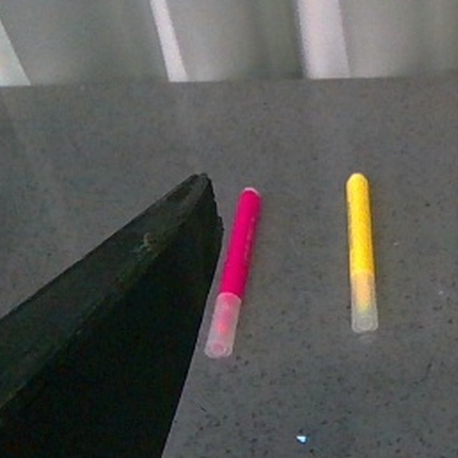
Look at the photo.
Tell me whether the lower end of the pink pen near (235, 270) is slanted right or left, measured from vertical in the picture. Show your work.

Ends: lower (217, 358); upper (252, 189)
Result: left

